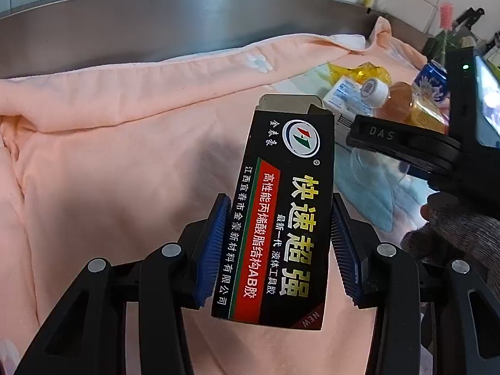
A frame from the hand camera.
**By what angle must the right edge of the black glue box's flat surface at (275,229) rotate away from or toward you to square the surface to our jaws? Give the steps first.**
Normal (right, down, forward): (-0.06, -0.42, -0.90)
Line between the fingertips: (1.00, 0.01, -0.10)
Result: Turn it toward me by 1 degree.

